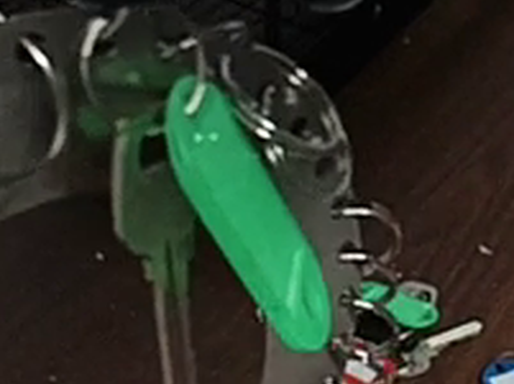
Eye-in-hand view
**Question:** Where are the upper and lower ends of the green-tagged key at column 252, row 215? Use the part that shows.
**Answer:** column 177, row 80 and column 332, row 346

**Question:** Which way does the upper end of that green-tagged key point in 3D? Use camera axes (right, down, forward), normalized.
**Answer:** [-0.45, -0.79, -0.41]

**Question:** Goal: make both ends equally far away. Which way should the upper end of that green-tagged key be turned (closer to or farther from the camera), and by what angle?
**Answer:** turn it farther from the camera by 27 degrees

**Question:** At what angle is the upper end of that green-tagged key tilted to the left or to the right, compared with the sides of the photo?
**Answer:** to the left by 30 degrees

